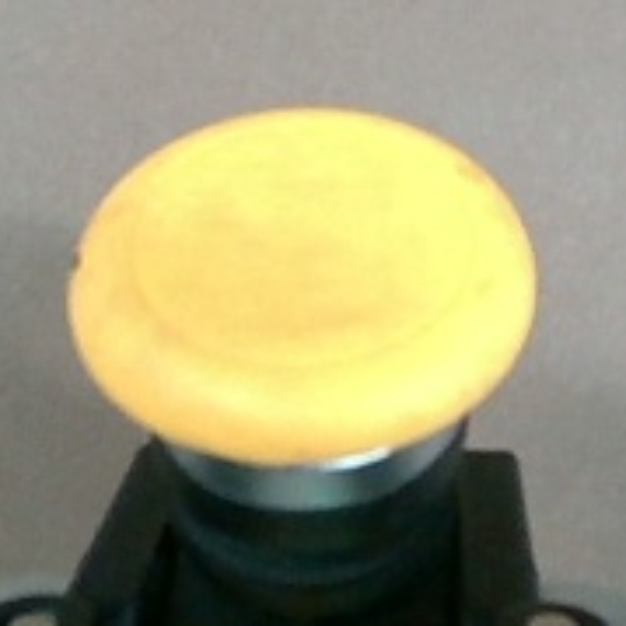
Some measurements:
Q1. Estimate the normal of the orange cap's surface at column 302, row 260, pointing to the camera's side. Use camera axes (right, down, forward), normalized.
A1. [-0.03, -0.62, -0.79]

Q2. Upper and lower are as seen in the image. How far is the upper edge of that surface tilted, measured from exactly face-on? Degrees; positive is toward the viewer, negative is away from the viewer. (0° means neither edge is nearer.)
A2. -40

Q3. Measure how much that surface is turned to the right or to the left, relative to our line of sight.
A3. 2 degrees to the left.

